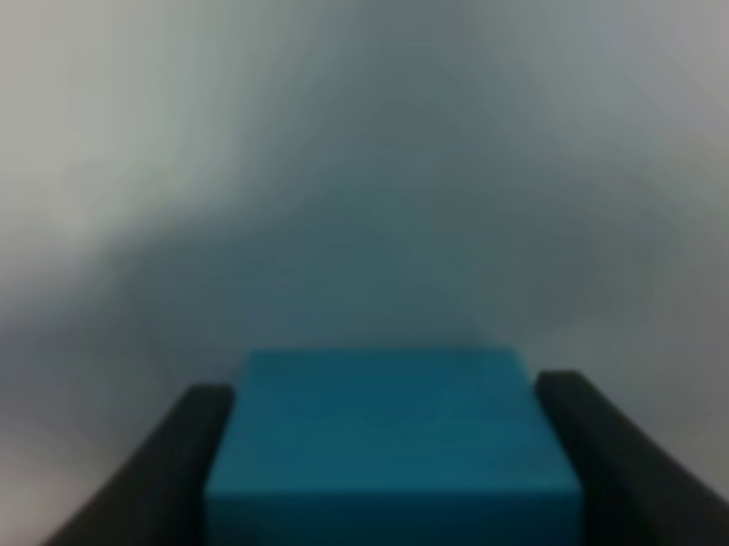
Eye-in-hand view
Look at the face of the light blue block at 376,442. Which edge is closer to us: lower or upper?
lower
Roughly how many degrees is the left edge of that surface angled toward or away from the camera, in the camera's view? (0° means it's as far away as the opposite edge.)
toward by 2°
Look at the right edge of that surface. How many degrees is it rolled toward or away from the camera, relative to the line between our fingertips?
0°
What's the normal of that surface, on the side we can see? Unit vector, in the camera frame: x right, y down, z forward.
[0.01, -0.94, -0.35]
